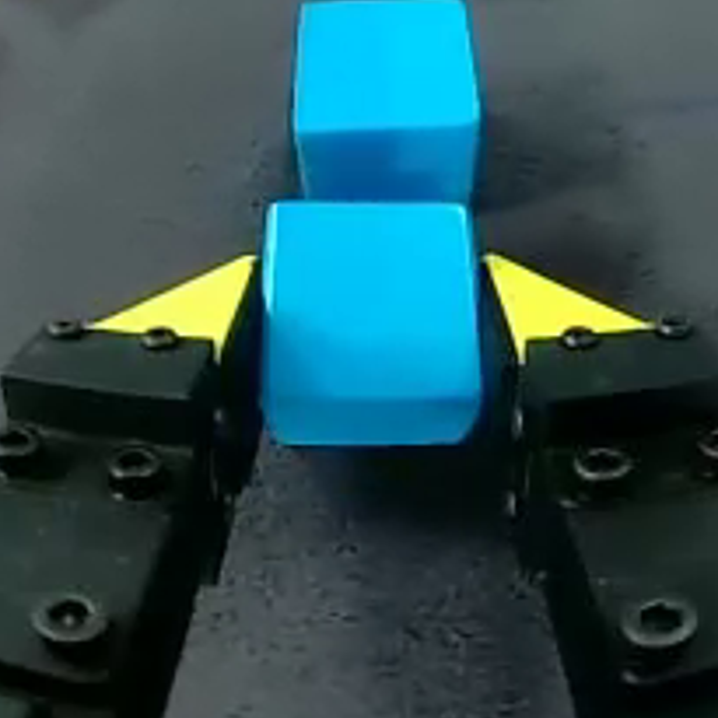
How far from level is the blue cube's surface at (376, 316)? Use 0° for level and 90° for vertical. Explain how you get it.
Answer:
Normal (right, down, forward): x=-0.04, y=-0.32, z=-0.95
Up: x=-0.04, y=-0.32, z=-0.95
Result: 0 degrees
